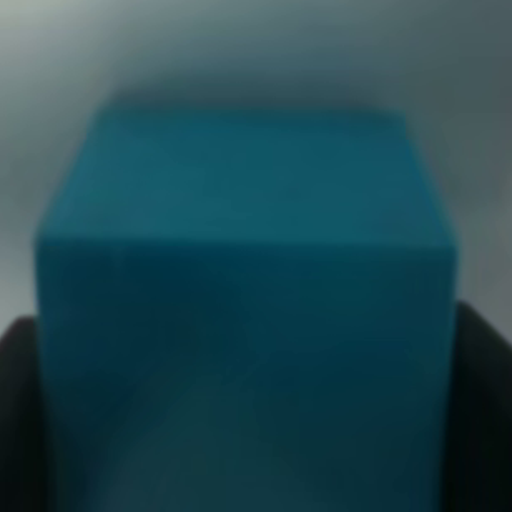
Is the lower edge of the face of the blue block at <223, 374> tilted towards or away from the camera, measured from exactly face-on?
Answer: Away
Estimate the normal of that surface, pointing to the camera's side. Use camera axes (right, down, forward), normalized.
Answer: [0.02, 0.39, -0.92]
